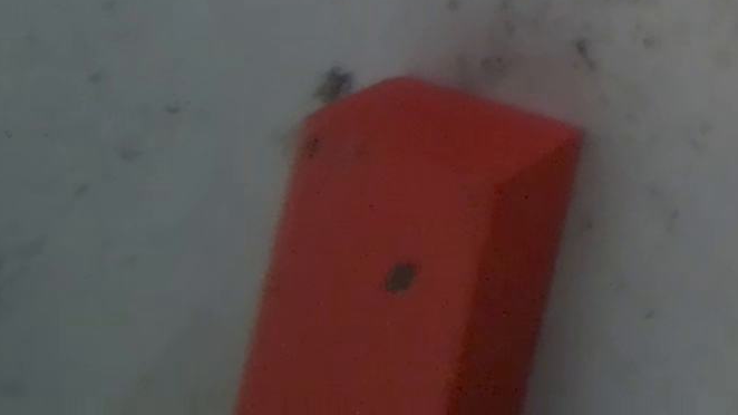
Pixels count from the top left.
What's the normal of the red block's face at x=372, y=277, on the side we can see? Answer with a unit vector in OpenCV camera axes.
x=-0.70, y=0.34, z=-0.63
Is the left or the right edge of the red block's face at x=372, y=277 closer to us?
the right edge
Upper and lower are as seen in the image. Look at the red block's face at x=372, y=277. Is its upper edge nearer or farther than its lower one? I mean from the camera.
nearer
